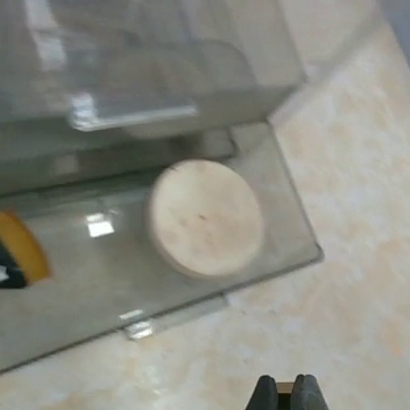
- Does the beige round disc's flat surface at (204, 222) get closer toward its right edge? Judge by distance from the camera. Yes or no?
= no
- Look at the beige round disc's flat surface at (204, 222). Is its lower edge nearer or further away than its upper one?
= nearer
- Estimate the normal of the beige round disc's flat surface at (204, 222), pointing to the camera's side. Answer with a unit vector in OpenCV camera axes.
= [0.40, -0.32, -0.86]
